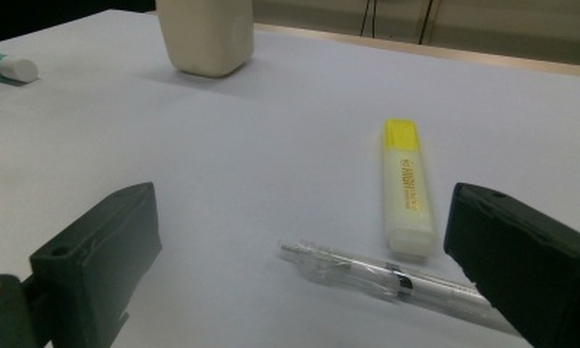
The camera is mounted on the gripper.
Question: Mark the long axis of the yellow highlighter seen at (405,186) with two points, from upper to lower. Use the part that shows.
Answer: (397,117) and (412,256)

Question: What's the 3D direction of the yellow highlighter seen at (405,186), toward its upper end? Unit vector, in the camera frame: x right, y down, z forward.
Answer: [0.20, -0.63, 0.75]

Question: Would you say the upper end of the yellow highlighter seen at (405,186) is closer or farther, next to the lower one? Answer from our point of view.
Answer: farther

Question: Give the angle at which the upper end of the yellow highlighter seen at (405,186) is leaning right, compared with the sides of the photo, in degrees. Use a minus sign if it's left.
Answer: -6

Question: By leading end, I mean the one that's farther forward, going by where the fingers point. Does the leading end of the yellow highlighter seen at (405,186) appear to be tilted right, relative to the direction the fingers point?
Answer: yes

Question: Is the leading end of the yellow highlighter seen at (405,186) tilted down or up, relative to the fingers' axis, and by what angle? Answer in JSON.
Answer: {"direction": "up", "degrees": 23}

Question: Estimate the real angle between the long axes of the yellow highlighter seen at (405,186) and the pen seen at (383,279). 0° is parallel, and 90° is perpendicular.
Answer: 81 degrees

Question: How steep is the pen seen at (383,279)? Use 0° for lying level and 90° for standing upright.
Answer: 3 degrees

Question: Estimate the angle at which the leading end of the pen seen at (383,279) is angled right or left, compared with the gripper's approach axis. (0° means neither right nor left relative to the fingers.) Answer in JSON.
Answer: {"direction": "left", "degrees": 67}

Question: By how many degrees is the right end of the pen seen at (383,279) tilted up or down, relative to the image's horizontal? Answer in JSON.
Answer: {"direction": "down", "degrees": 16}

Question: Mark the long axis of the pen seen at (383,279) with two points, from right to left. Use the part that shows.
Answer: (519,319) and (278,250)

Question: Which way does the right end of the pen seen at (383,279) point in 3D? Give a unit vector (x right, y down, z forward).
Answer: [0.94, 0.18, -0.30]

